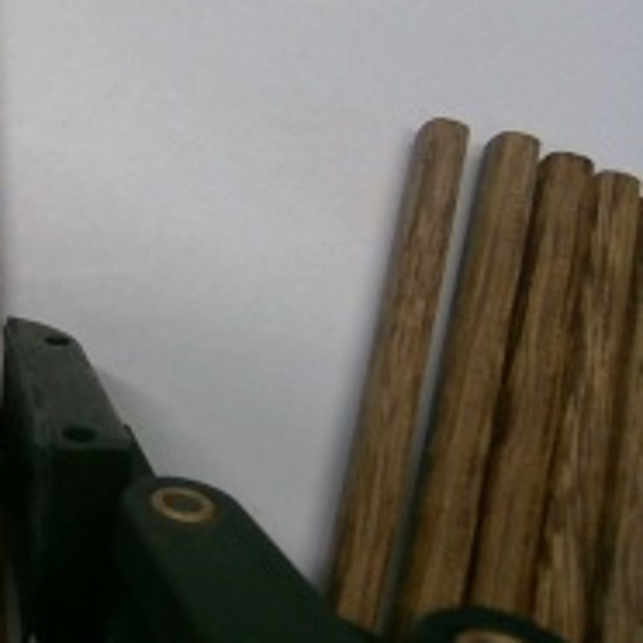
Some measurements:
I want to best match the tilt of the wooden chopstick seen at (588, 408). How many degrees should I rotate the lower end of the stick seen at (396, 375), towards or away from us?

turn it towards us by 1°

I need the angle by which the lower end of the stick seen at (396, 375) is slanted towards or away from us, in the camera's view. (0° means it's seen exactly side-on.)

towards by 30°

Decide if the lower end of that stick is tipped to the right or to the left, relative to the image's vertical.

left

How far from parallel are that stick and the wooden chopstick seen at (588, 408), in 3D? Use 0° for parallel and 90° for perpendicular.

2°

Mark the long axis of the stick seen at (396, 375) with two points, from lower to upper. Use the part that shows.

(350, 621) and (442, 122)

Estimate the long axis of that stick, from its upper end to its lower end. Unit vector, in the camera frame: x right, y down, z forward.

[-0.17, 0.85, -0.50]

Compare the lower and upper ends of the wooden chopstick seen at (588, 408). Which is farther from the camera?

upper

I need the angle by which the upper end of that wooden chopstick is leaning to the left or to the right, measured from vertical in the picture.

right by 7°

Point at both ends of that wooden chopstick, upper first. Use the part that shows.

(618, 174) and (560, 641)

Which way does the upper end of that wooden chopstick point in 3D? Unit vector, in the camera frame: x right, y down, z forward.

[0.20, -0.84, 0.51]

